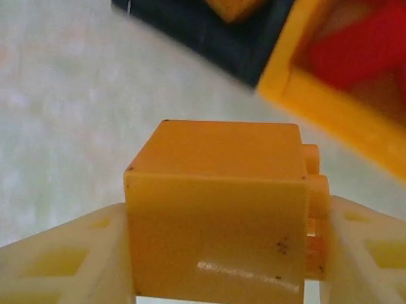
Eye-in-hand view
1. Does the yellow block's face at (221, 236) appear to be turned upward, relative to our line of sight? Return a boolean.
False
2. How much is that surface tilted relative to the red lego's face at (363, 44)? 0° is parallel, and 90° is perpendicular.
28°
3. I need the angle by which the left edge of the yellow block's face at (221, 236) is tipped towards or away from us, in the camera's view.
Away by 8°
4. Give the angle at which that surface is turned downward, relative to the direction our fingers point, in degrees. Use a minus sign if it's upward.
-11
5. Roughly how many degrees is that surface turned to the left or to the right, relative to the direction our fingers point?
Left by 7°
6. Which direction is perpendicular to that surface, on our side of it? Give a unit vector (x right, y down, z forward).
[-0.16, 0.44, -0.88]
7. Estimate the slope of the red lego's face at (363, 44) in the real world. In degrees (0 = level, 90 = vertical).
20°
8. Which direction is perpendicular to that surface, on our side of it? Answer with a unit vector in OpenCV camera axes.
[-0.46, 0.05, -0.88]
